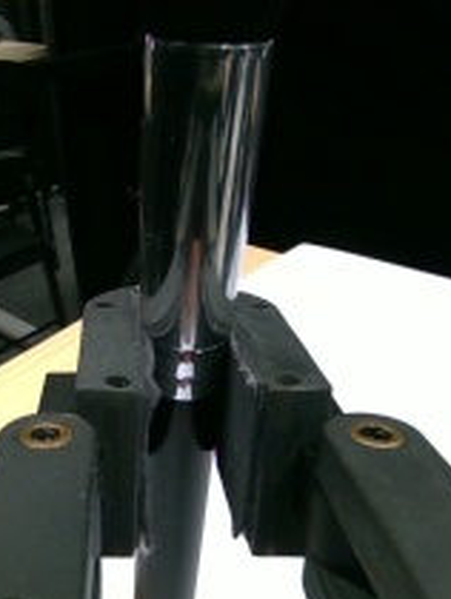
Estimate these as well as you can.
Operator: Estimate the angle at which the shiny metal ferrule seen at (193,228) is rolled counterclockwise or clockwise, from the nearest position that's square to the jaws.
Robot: 0°
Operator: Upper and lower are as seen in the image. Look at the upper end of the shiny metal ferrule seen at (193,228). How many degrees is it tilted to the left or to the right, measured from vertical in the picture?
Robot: 3° right
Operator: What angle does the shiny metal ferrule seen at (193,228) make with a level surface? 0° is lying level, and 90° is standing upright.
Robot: 86°
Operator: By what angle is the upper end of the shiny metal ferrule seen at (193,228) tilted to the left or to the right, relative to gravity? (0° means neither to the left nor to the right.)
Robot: 4° right
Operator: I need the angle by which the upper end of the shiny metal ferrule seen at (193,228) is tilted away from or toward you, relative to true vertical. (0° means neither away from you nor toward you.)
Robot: 1° away
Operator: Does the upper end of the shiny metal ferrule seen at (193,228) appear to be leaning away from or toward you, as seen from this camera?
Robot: toward
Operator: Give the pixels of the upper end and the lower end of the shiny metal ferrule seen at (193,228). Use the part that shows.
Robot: (203,38) and (184,400)
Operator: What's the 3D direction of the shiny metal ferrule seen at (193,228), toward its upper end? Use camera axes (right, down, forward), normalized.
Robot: x=0.07, y=-0.88, z=-0.46
